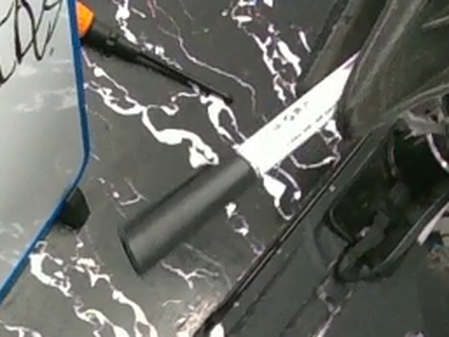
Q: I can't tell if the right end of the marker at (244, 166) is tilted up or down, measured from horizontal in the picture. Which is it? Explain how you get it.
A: Ends: right (363, 72); left (126, 258)
Result: up
